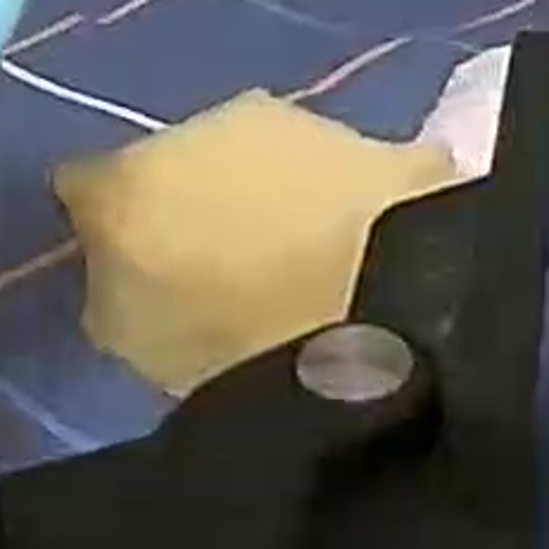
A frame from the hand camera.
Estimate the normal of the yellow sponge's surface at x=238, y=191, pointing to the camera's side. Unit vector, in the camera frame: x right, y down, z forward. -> x=-0.04, y=-0.79, z=-0.62
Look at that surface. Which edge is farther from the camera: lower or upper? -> the upper edge
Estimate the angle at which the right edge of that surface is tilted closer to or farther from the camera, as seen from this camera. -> 5 deg closer to the camera
